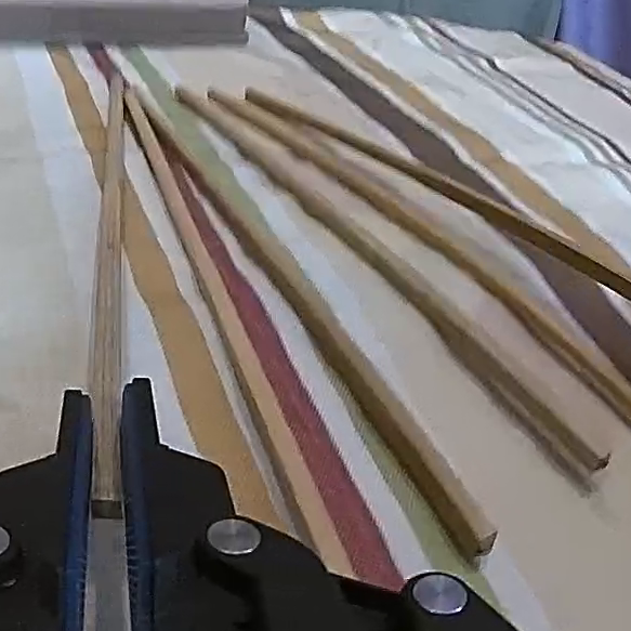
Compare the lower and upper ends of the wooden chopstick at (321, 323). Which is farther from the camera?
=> Upper.
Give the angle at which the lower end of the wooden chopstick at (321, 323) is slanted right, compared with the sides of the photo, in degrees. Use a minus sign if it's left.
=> 38
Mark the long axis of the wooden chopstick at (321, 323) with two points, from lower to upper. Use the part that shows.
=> (487, 552) and (140, 102)
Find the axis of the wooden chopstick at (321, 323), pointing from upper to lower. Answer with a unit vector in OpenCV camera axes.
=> x=0.50, y=0.63, z=-0.60
